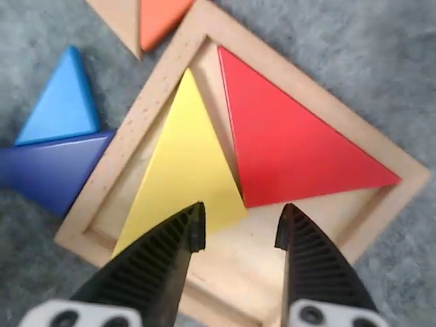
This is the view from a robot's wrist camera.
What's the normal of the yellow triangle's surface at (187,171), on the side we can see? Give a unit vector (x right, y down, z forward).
(0.02, 0.28, -0.96)
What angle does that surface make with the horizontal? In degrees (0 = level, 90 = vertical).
4°
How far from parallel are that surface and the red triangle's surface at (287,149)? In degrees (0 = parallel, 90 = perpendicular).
2°
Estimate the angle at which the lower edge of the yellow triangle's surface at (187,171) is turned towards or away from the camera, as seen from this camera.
18° away
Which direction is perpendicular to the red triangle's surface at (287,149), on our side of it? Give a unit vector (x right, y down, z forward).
(-0.02, 0.28, -0.96)
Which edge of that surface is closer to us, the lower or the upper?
Upper
